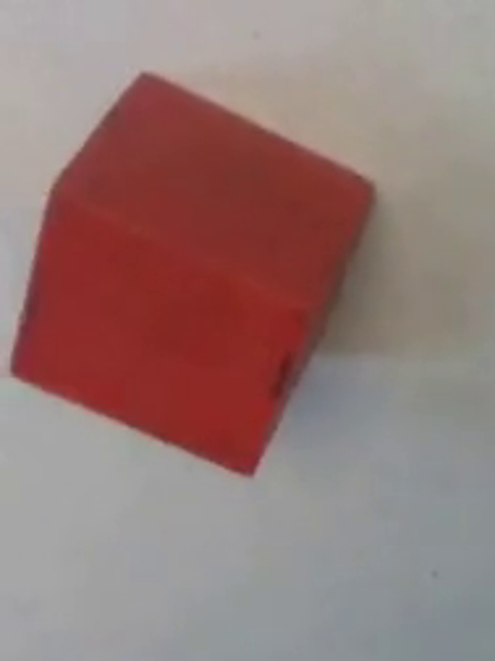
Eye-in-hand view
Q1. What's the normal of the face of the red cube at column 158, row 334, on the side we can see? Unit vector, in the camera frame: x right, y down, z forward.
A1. [-0.32, 0.57, -0.76]

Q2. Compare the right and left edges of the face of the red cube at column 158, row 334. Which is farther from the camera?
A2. Left

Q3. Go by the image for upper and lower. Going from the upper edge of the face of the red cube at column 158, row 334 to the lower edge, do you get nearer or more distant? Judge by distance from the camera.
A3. More distant

